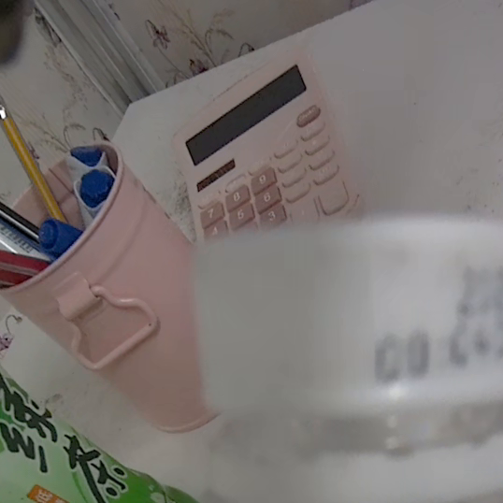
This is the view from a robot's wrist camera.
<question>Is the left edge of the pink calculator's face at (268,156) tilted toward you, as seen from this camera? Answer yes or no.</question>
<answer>no</answer>
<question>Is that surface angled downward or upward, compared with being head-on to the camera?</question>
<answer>upward</answer>
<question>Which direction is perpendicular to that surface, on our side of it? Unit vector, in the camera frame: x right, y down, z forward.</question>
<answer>(-0.55, -0.60, -0.58)</answer>
